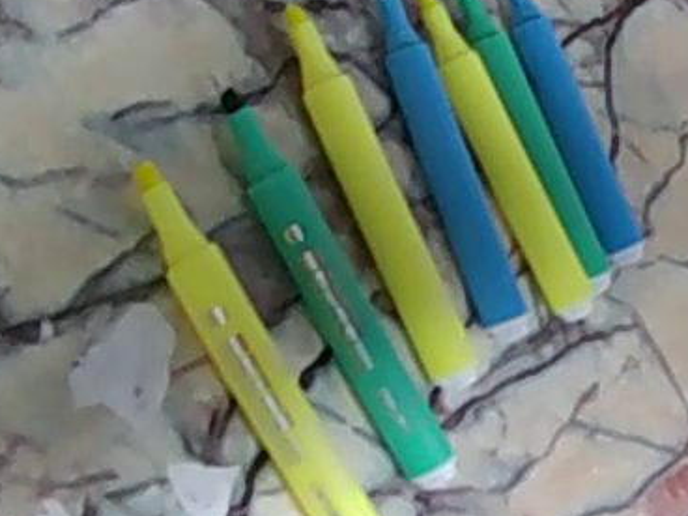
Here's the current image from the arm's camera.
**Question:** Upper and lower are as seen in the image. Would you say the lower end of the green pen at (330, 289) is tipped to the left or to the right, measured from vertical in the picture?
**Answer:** Right.

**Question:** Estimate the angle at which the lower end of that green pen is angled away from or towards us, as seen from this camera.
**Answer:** 7 degrees away.

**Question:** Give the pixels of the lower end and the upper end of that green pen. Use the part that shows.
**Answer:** (438, 485) and (229, 90)

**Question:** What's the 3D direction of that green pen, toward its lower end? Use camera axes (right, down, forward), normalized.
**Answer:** [0.47, 0.88, 0.11]

